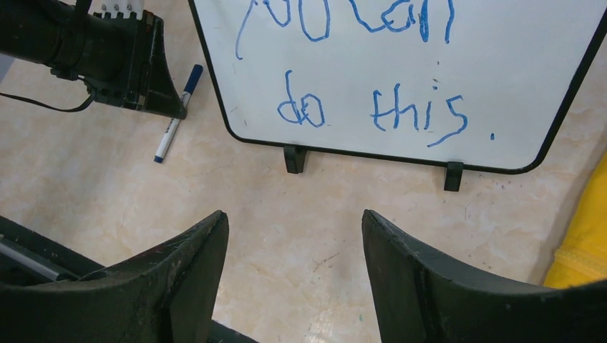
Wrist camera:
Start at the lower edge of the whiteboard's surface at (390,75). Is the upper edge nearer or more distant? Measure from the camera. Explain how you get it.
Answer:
Normal (right, down, forward): x=-0.34, y=0.62, z=-0.71
Result: Nearer
